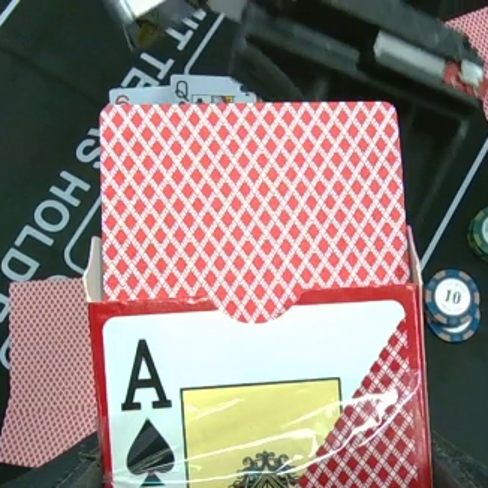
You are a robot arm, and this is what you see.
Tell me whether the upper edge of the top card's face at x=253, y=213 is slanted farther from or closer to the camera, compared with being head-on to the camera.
Farther from the camera.
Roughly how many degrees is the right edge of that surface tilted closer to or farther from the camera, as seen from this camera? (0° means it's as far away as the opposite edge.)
2 deg farther from the camera.
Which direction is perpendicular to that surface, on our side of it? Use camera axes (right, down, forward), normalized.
(0.02, -0.35, -0.94)
